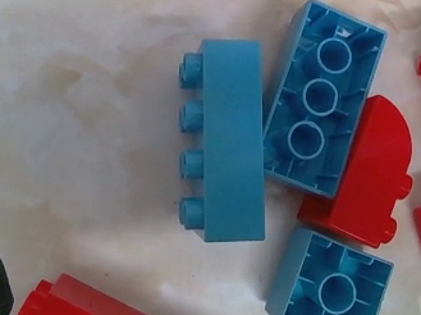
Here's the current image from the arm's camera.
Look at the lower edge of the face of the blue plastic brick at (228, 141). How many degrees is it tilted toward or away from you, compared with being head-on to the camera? toward me by 4 degrees
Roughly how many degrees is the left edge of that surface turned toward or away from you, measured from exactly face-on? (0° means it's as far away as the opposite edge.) toward me by 7 degrees
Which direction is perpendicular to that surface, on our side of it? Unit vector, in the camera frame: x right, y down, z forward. [0.10, -0.04, -0.99]
